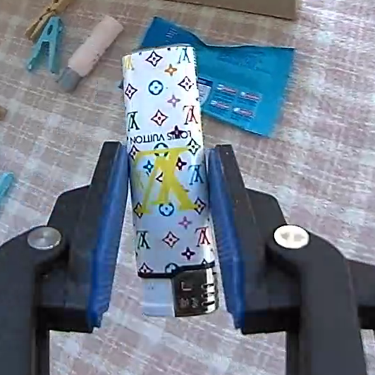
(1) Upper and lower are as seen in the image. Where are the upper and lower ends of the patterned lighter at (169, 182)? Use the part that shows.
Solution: (156, 47) and (183, 316)
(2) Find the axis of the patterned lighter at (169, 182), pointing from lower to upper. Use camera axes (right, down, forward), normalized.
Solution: x=-0.10, y=-0.99, z=-0.03
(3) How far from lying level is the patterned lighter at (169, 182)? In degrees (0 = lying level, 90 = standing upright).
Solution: 14°
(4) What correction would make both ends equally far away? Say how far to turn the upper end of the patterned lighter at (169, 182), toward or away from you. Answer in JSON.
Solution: {"turn": "away", "degrees": 1}
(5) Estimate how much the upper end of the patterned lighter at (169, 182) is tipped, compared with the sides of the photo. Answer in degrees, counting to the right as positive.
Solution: -6
